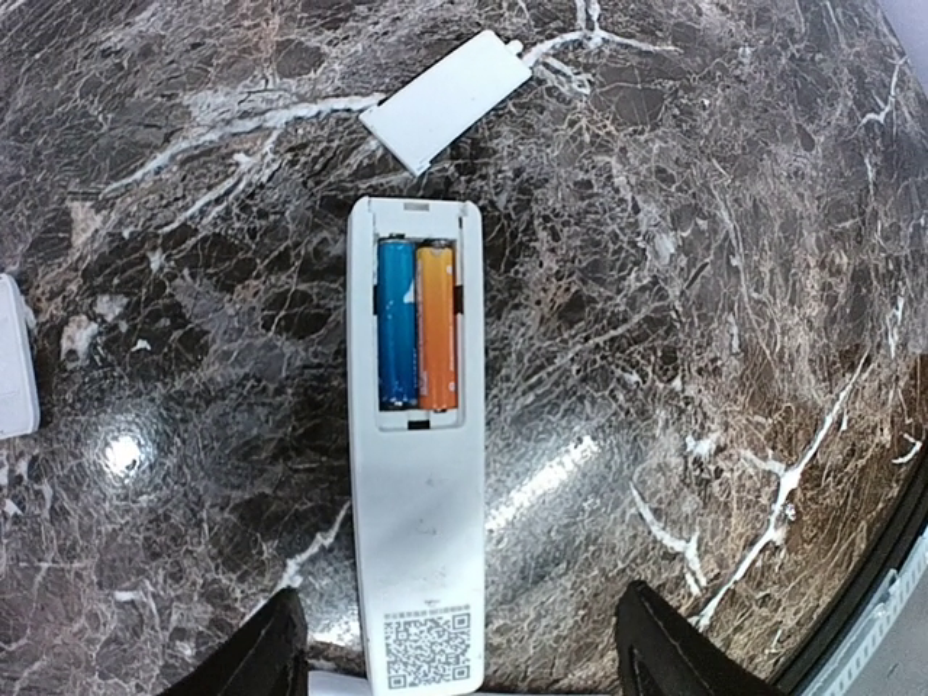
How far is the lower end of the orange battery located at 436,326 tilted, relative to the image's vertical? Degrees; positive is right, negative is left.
1
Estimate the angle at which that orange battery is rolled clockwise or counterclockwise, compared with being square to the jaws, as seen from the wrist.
0 degrees.
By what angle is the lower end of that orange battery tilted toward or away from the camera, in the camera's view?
Toward the camera by 3 degrees.
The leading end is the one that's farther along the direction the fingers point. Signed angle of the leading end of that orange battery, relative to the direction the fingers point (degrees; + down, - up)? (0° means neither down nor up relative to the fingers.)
-66
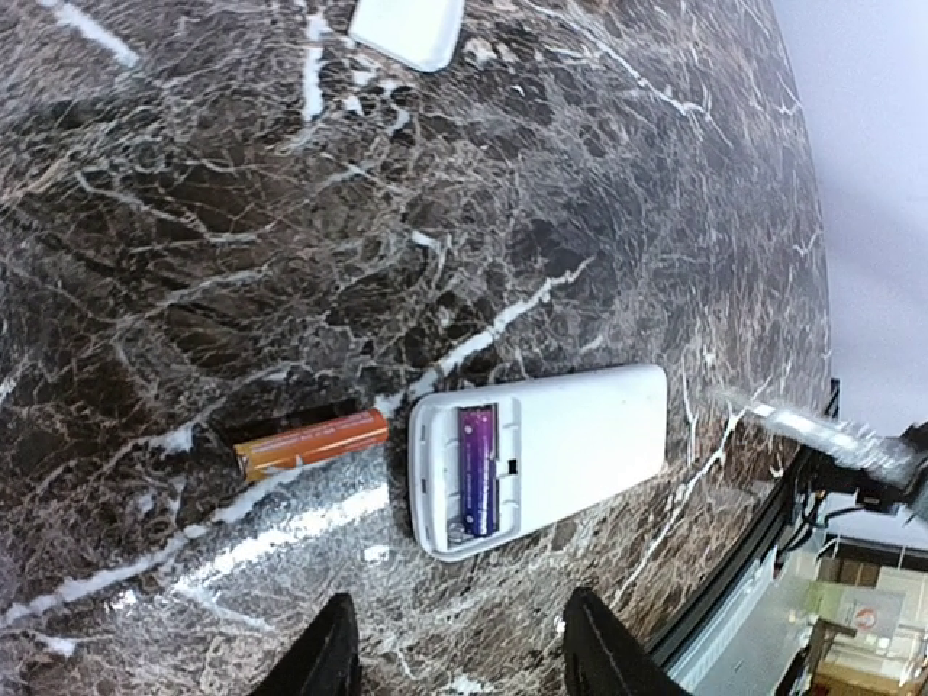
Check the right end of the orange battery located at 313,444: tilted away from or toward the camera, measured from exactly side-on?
Away from the camera.
